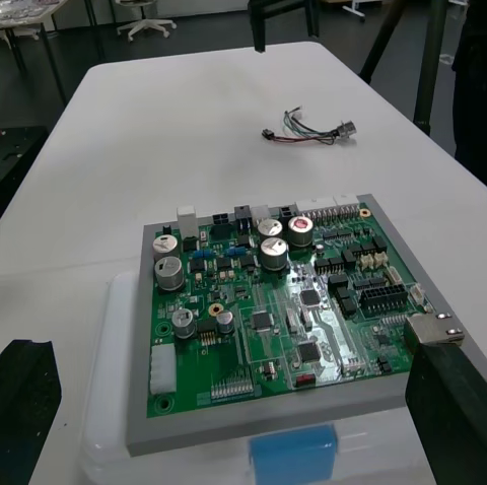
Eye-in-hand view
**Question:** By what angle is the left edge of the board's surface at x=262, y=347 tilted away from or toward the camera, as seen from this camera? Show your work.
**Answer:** Normal (right, down, forward): x=-0.06, y=-0.71, z=-0.70
Result: 2° away from the camera

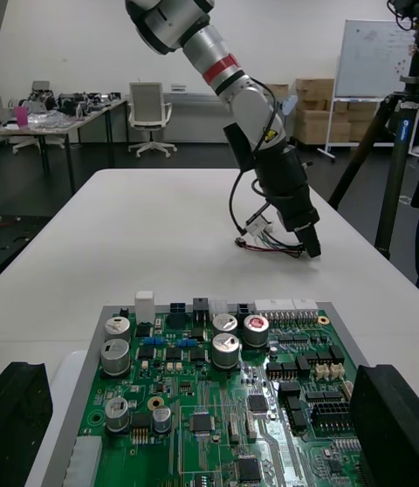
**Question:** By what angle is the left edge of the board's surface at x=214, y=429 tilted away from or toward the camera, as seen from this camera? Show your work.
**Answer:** Normal (right, down, forward): x=0.02, y=-0.87, z=-0.48
Result: 2° toward the camera

